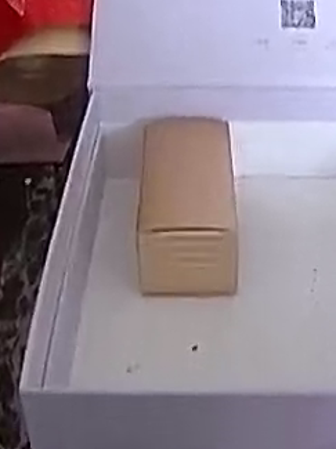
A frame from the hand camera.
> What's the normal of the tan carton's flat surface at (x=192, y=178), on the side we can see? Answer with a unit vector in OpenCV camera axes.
[-0.02, -0.82, -0.57]
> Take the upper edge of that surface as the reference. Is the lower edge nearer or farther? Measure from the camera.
nearer
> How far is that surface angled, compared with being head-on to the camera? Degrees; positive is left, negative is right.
0
